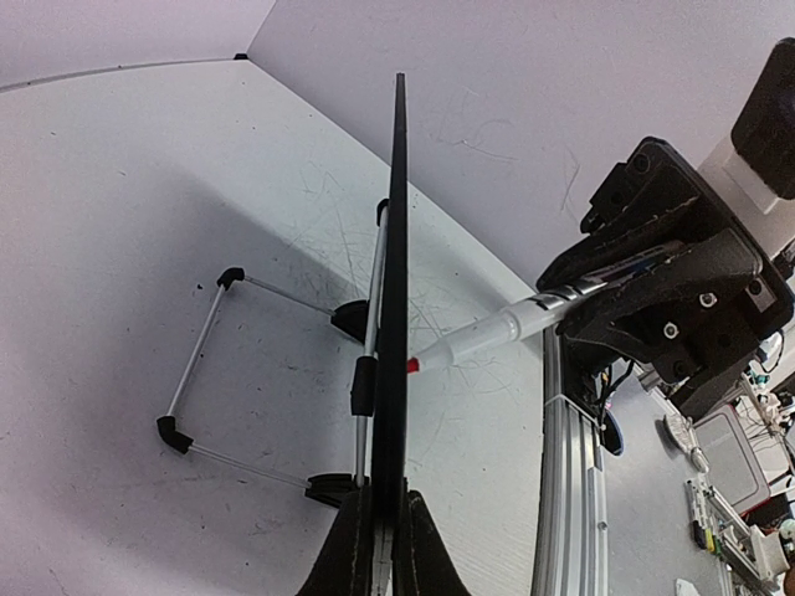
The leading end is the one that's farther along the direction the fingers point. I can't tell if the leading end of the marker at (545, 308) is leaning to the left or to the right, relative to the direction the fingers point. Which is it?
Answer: To the right
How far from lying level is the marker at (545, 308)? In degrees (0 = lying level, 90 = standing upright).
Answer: 39°
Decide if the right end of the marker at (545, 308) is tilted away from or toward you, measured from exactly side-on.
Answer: Away from me
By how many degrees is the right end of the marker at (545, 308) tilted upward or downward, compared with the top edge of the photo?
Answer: Upward by 25°
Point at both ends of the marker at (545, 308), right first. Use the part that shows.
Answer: (681, 240) and (407, 369)
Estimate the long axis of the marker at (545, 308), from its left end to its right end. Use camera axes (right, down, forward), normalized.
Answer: [0.92, -0.35, 0.19]
